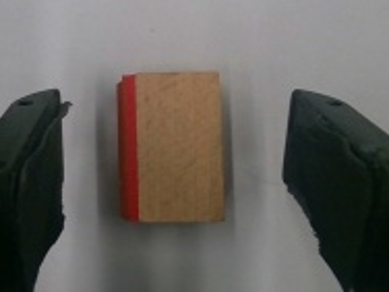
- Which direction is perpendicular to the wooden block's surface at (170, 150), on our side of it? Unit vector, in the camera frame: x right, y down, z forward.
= (0.12, 0.08, -0.99)
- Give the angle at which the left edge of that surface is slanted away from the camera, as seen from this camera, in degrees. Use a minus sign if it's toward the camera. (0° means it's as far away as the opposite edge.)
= -4
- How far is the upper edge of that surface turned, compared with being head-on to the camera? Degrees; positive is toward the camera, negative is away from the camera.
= 5
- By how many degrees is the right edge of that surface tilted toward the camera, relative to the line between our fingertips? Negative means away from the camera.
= 1
